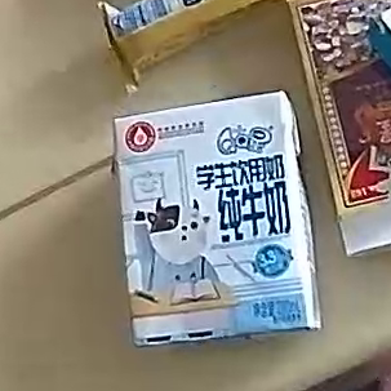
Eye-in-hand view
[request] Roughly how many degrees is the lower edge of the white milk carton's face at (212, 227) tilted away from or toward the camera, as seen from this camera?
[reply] 8° toward the camera.
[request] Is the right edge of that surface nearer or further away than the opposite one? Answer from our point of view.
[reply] Nearer.
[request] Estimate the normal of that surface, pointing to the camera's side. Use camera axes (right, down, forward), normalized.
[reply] (-0.23, -0.17, -0.96)
